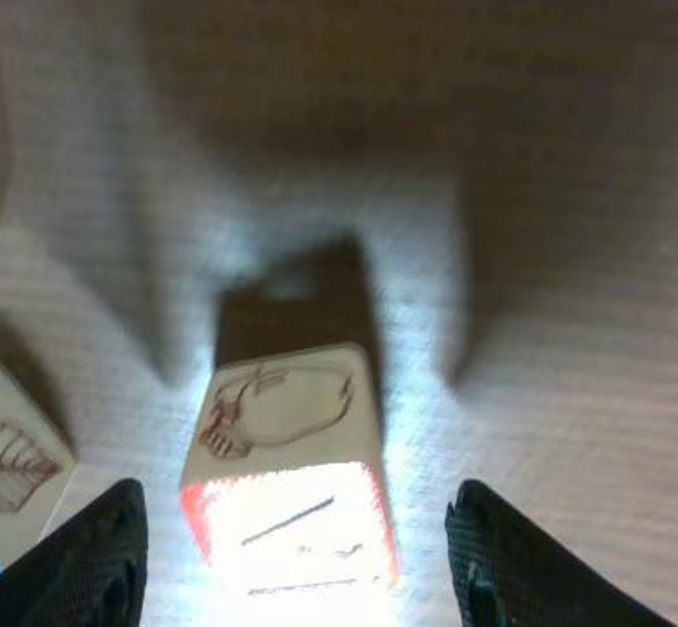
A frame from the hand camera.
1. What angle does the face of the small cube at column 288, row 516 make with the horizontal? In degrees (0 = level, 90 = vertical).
9°
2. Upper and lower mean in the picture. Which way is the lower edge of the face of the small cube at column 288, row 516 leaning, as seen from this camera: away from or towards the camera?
away from the camera
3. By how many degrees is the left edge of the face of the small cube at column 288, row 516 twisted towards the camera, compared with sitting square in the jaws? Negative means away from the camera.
-3
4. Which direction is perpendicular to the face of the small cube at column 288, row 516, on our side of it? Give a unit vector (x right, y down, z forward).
x=0.02, y=0.35, z=-0.94
